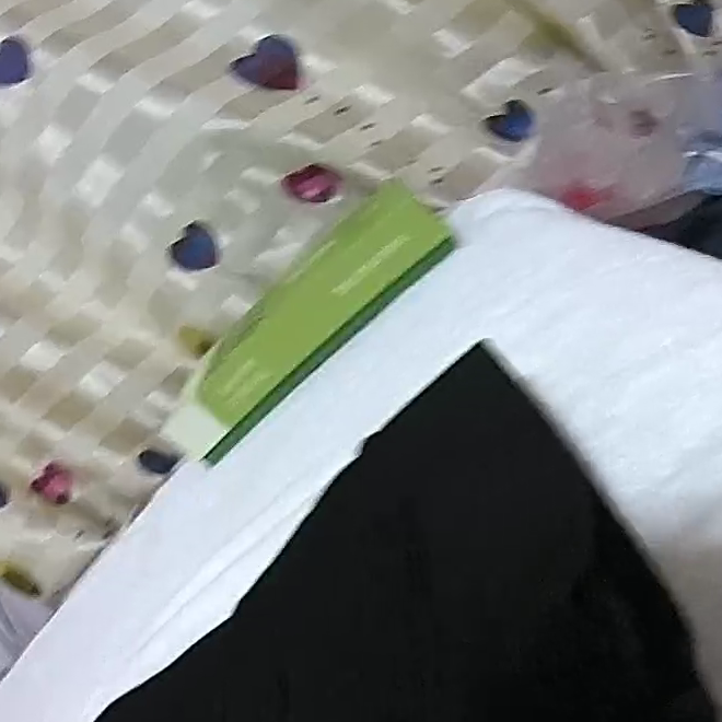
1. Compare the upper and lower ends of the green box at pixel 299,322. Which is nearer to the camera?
upper
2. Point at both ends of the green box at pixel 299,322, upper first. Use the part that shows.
426,203 and 180,450
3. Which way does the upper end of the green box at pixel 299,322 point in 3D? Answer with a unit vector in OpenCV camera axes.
x=0.71, y=-0.69, z=-0.14
